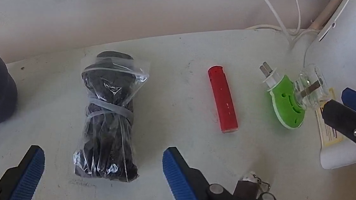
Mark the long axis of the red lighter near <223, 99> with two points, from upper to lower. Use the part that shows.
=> <214, 66> and <230, 132>
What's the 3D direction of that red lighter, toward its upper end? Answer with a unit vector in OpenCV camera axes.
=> x=-0.18, y=-0.93, z=0.32
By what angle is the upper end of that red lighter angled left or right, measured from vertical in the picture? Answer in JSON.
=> {"direction": "left", "degrees": 14}
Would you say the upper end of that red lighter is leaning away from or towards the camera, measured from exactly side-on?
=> away
